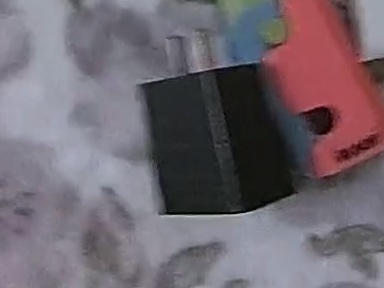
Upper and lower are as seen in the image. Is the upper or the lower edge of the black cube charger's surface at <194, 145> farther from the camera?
The lower edge
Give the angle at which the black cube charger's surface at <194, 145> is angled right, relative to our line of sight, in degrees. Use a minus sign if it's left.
-42
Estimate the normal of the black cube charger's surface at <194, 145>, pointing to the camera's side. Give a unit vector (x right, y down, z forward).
(-0.66, 0.19, -0.73)
